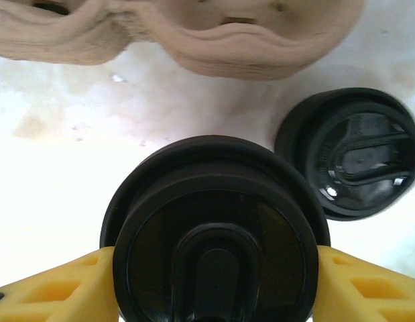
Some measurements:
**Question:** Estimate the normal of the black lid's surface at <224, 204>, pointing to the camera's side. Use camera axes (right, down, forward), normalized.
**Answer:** x=0.01, y=0.13, z=-0.99

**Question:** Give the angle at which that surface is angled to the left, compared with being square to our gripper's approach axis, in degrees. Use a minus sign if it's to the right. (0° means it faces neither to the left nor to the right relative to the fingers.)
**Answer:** -2

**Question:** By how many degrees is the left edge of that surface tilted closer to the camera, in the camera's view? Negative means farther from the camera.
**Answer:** 4

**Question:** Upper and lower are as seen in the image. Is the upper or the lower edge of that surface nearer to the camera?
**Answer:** upper

